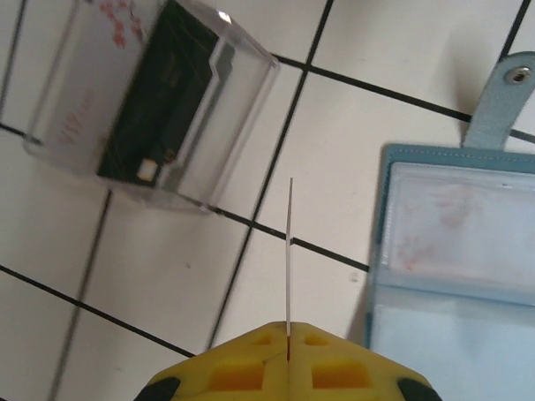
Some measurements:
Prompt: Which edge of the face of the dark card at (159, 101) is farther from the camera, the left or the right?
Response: right

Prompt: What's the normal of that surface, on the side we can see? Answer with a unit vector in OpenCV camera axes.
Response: x=0.69, y=0.43, z=-0.58

